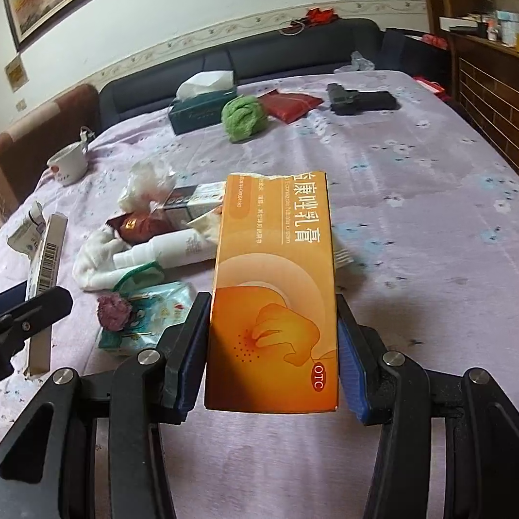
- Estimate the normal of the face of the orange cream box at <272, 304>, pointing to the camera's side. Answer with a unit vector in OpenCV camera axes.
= [-0.11, -0.39, -0.92]
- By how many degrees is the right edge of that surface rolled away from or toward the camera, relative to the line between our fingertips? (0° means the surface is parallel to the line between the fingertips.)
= 5 degrees toward the camera.
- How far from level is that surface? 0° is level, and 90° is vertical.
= 22 degrees.
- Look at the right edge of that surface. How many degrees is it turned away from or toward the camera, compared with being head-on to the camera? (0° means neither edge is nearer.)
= 4 degrees toward the camera.
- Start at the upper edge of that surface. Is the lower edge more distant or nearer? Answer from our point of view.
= Nearer.
